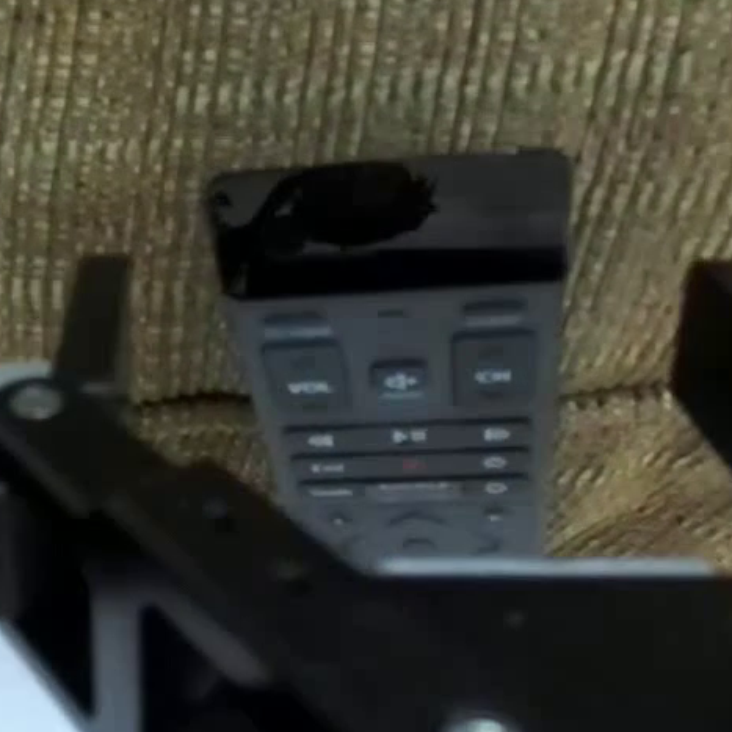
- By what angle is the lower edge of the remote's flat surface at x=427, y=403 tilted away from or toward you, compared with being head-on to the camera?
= 56° away from me
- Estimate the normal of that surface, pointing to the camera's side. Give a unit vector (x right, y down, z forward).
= (-0.01, 0.81, -0.58)
